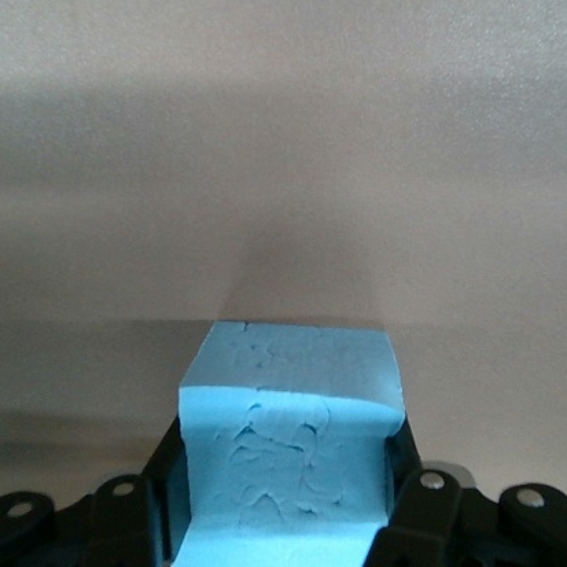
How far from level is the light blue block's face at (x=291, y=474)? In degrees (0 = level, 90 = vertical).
14 deg

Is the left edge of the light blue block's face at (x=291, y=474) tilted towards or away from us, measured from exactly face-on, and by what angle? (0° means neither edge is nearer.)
away from us by 4 deg

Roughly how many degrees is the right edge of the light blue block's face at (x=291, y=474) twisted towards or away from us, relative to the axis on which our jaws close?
0 deg

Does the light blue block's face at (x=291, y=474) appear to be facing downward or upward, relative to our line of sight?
downward

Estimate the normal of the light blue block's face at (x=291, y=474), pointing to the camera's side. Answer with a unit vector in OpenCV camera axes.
(-0.08, 0.11, -0.99)

